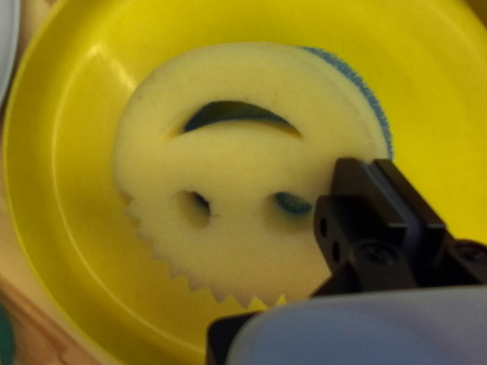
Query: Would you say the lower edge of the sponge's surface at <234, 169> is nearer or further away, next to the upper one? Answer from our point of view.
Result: further away
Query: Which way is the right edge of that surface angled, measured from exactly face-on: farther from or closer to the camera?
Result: closer to the camera
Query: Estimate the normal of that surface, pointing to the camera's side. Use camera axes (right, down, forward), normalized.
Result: (-0.13, 0.41, -0.90)
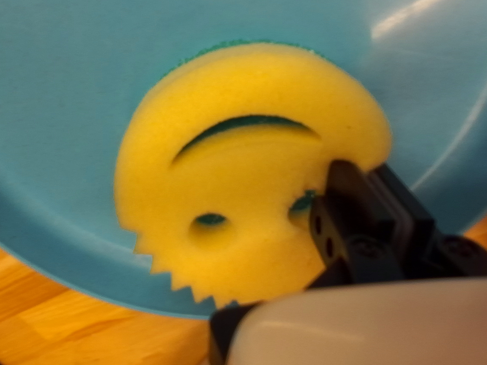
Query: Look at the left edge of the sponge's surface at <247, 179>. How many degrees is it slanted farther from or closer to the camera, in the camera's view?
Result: closer to the camera by 6 degrees
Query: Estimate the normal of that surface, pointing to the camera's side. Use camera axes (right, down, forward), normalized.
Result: (0.08, 0.55, -0.83)
